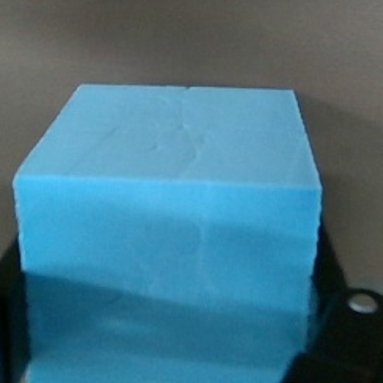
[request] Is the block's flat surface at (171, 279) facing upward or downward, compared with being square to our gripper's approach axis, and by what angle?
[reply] Downward by 8°
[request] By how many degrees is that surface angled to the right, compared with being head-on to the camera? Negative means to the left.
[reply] -6
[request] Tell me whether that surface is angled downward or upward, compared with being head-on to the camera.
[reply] Downward
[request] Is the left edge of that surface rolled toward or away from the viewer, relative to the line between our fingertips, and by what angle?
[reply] Away from the viewer by 1°
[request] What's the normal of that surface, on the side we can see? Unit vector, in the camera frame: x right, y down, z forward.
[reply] [-0.05, 0.49, -0.87]
